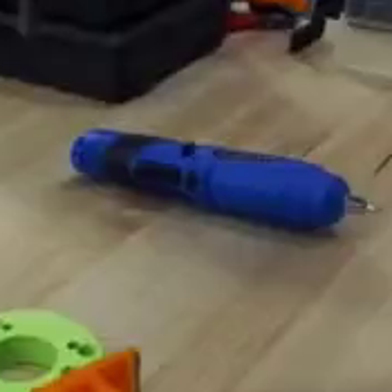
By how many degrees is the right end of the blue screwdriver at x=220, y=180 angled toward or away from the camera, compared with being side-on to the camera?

toward by 19 deg

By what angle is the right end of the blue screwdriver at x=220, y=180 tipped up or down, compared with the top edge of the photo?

down by 12 deg

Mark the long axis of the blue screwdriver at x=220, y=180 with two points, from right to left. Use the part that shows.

x=372, y=212 and x=72, y=148

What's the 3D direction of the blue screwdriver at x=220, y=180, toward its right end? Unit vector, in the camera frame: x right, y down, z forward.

x=0.92, y=0.21, z=-0.34

